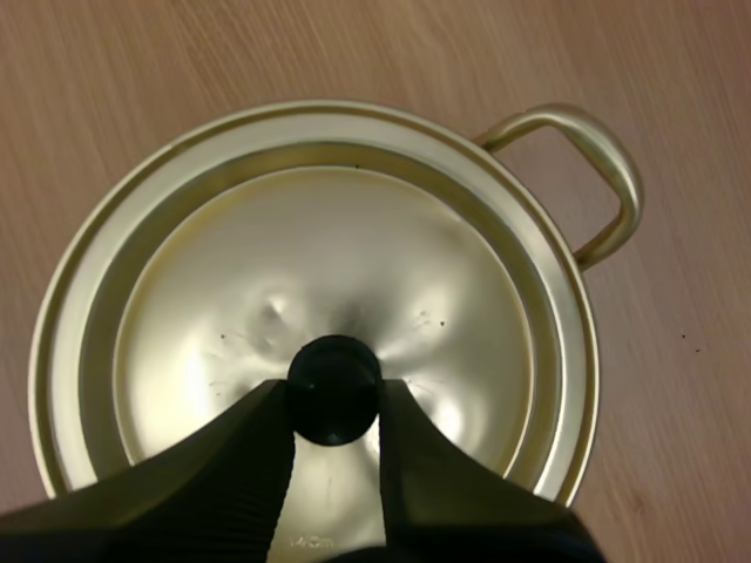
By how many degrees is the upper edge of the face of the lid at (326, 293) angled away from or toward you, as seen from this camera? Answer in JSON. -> {"direction": "away", "degrees": 1}
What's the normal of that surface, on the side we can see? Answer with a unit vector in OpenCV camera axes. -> (0.02, -0.05, -1.00)
